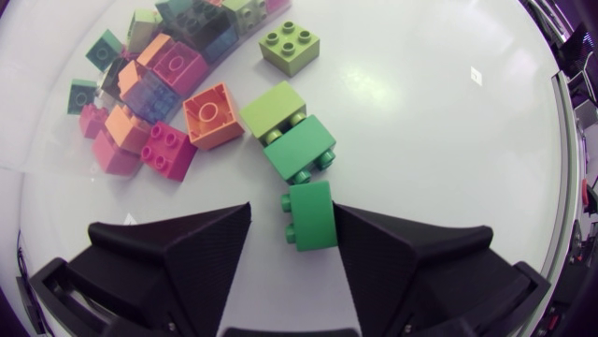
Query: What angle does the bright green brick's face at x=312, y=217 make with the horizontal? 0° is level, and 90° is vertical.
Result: 5 degrees
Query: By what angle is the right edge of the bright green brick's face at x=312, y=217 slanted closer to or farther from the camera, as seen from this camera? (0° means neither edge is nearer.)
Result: farther by 4 degrees
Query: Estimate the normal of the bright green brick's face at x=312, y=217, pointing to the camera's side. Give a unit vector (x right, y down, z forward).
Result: [0.01, -0.10, -1.00]
